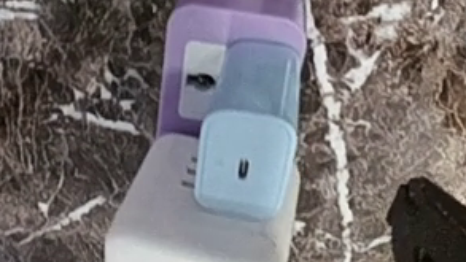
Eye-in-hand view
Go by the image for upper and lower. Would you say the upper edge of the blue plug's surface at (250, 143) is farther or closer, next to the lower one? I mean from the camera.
closer
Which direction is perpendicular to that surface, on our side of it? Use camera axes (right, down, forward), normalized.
x=-0.15, y=0.62, z=-0.77
